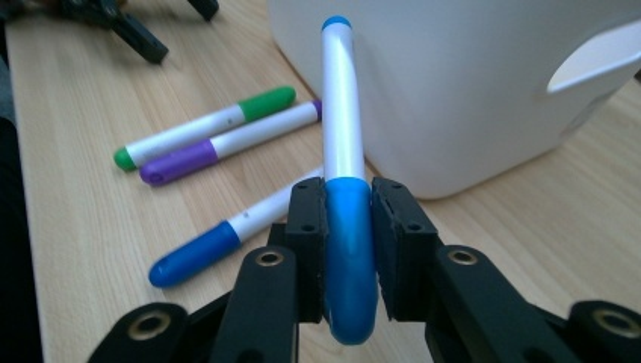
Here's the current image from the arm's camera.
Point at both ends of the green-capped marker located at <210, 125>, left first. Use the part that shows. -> <114, 160> and <296, 94>
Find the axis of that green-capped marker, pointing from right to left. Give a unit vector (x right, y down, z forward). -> (-0.84, 0.41, -0.37)
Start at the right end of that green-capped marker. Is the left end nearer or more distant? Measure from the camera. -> nearer
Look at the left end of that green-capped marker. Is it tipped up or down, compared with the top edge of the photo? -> down
